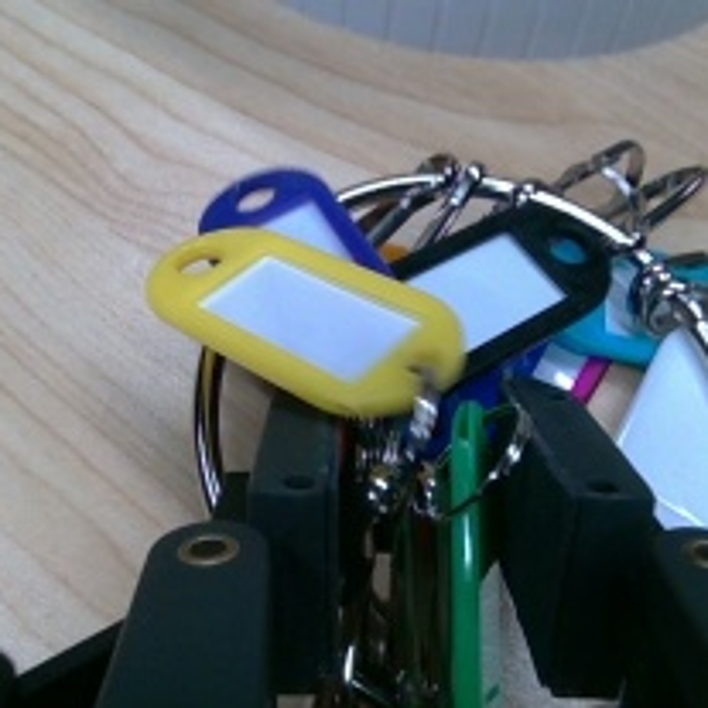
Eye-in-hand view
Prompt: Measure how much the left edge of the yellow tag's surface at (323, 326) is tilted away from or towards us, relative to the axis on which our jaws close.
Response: Away by 2 degrees.

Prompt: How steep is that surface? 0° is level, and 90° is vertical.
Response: 6 degrees.

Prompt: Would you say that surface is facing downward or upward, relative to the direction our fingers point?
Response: Up.

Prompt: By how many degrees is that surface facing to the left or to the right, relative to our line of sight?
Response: Left by 5 degrees.

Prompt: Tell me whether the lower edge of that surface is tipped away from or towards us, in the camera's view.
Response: Towards.

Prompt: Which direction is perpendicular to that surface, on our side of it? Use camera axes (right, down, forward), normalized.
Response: x=-0.03, y=-0.48, z=-0.88

